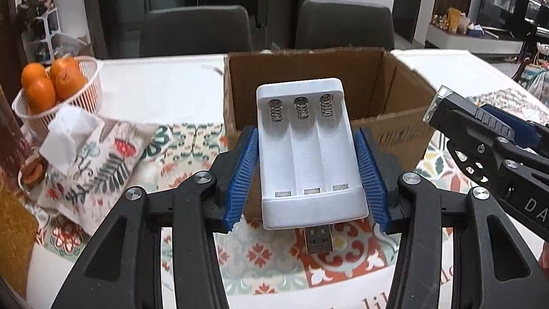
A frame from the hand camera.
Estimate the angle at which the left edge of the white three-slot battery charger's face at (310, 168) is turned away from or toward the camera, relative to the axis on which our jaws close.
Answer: Away by 2 degrees
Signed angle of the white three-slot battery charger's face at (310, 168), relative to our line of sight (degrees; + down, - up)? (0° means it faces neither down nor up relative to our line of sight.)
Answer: -15
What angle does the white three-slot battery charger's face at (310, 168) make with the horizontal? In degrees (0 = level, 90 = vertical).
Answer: 25 degrees
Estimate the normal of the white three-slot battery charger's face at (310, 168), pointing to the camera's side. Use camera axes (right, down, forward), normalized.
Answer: [-0.13, -0.32, -0.94]
